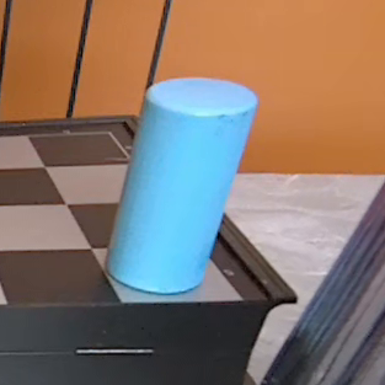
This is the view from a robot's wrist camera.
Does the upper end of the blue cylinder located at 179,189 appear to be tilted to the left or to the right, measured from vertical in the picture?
Right.
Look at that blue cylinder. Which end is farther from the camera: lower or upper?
Lower.
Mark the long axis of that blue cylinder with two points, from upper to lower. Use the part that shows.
210,79 and 150,292
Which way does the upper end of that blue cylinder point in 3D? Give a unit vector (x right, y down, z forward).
[0.20, -0.90, -0.40]
